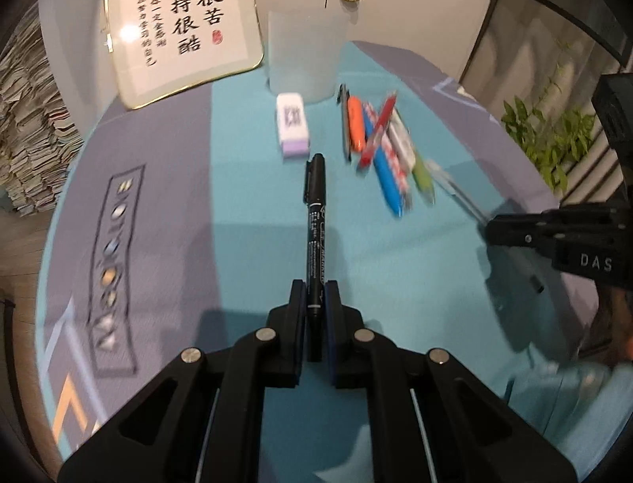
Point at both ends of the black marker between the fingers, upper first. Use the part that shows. (317, 153) and (314, 361)
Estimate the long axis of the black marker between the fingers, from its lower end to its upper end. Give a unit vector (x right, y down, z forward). (0.01, -0.90, 0.44)
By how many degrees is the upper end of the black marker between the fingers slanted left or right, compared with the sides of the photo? 1° right
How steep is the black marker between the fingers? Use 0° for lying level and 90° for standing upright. 2°
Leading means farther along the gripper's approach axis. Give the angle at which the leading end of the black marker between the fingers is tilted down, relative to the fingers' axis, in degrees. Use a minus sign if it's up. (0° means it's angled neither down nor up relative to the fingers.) -45
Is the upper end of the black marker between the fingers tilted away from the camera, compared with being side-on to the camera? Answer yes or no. Yes
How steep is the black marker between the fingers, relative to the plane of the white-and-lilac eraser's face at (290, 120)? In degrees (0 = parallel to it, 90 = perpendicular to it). 5°
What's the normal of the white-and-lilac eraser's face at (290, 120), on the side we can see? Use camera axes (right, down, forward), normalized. (0.09, -0.36, -0.93)
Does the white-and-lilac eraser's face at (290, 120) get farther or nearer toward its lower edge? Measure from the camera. Nearer
